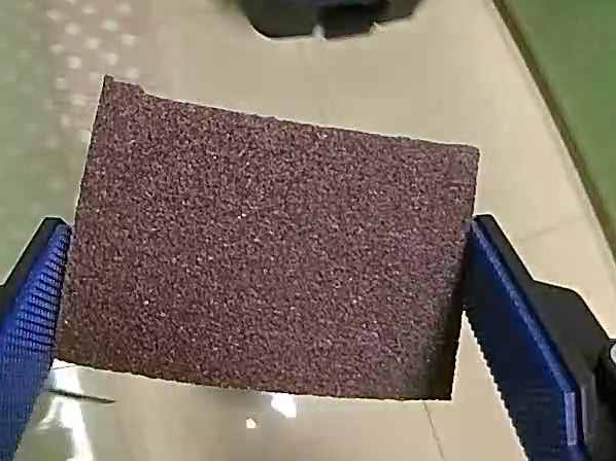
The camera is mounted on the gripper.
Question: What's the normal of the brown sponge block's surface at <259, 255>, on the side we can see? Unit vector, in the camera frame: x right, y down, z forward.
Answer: [0.23, -0.01, -0.97]

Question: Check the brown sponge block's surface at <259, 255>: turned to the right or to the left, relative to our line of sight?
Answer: to the right

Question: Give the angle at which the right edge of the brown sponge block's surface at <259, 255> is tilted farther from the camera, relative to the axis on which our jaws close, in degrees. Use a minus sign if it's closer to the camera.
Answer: 9

